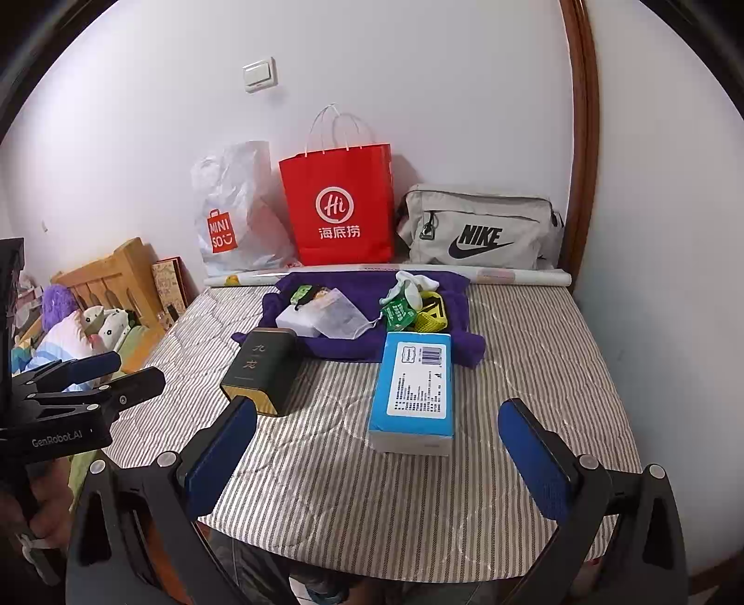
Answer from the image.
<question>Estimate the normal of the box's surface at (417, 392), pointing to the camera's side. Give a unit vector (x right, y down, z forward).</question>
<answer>x=-0.09, y=-0.80, z=-0.59</answer>
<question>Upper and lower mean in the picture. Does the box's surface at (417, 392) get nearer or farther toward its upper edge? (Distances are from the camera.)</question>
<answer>farther</answer>
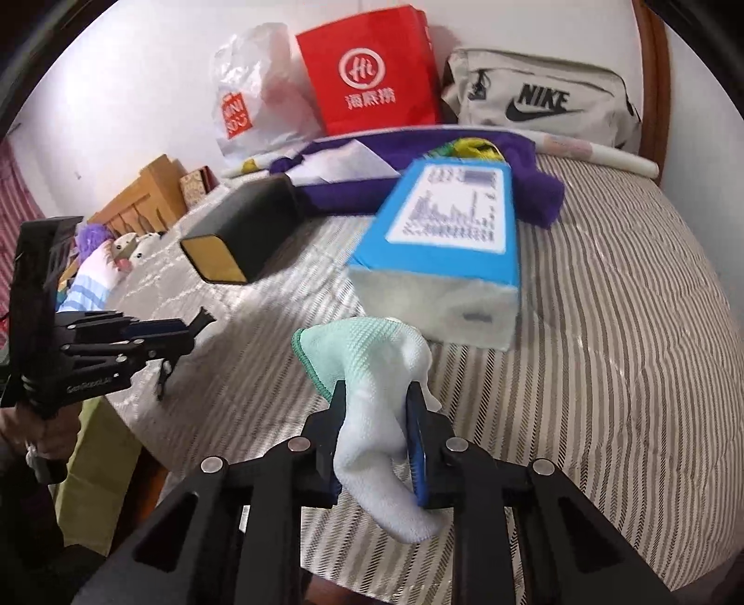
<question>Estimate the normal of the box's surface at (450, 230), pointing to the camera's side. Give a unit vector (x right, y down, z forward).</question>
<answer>x=-0.22, y=-0.66, z=-0.72</answer>
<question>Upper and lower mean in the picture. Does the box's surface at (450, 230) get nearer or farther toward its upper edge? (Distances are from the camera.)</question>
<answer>farther</answer>
